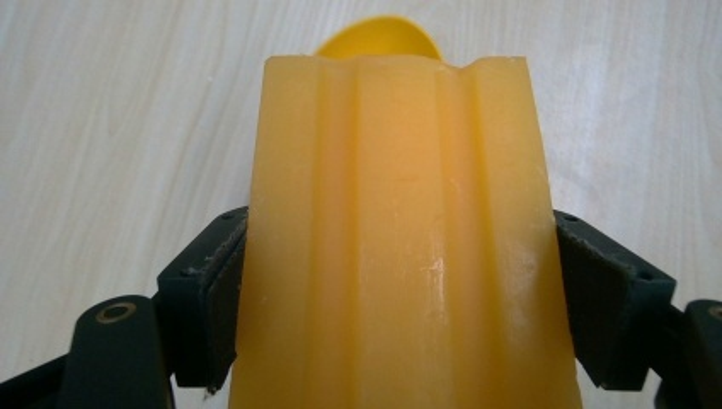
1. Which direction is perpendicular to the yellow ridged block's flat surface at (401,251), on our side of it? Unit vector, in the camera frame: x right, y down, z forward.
[0.00, -0.24, -0.97]
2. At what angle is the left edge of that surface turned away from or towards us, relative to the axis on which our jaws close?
0°
